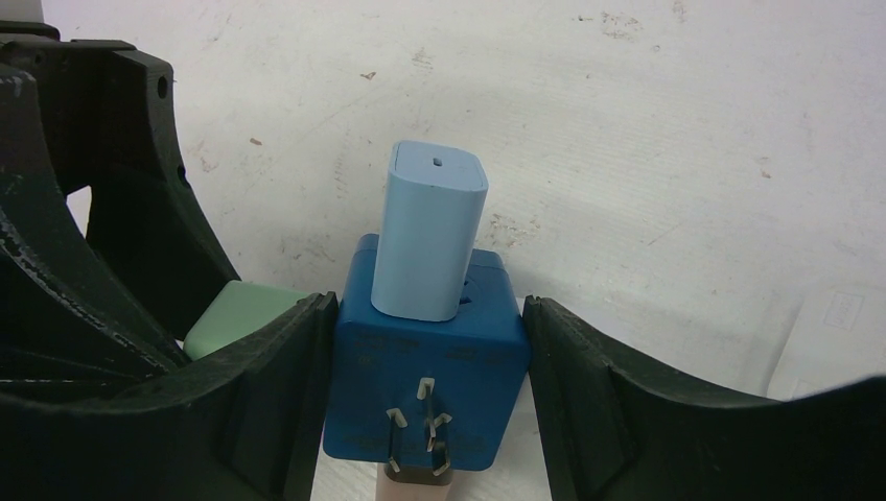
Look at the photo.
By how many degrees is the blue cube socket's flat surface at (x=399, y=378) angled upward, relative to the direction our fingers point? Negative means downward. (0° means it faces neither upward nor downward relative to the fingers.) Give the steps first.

Normal (right, down, forward): x=0.03, y=0.39, z=-0.92
Fingers: x=-0.01, y=-0.77, z=0.64
Result: 27

